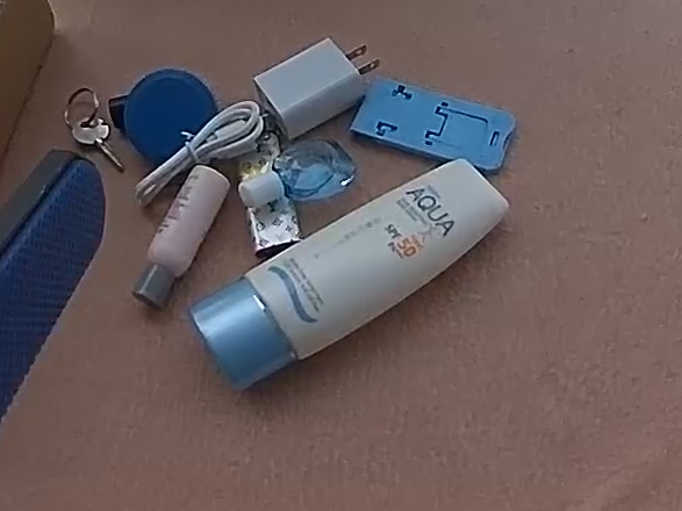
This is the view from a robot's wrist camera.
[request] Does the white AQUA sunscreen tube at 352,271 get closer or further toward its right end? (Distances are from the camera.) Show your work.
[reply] Ends: right 492,179; left 208,355
Axis, left to right (right, down, forward): x=0.83, y=-0.52, z=0.21
Result: Further.
